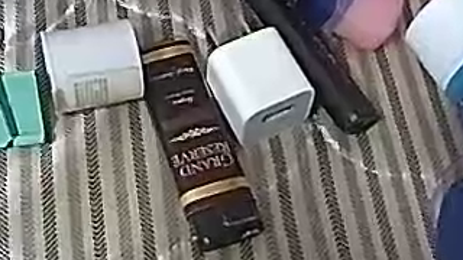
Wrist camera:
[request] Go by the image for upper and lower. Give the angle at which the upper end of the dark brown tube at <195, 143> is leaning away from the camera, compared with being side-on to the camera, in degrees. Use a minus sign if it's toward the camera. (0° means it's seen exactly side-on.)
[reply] 24
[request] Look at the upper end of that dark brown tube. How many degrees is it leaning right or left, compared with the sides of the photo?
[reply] left by 21 degrees
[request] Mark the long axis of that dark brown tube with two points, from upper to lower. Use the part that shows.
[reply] <155, 40> and <234, 244>
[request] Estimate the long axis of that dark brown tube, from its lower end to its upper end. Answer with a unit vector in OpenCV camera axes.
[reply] (-0.35, -0.85, 0.39)
